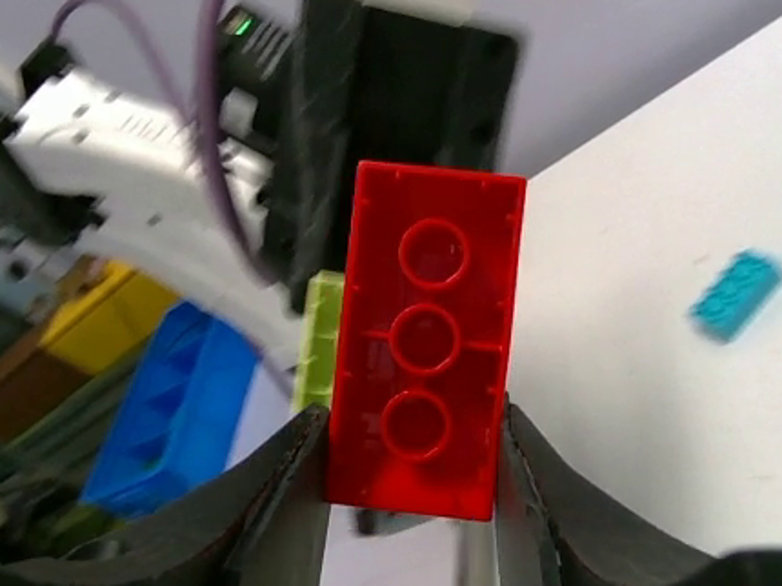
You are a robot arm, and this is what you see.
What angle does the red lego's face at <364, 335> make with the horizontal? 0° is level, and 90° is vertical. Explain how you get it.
Normal (right, down, forward): x=-0.10, y=-0.06, z=-0.99
Up: x=-0.68, y=-0.57, z=-0.46
Result: 56 degrees
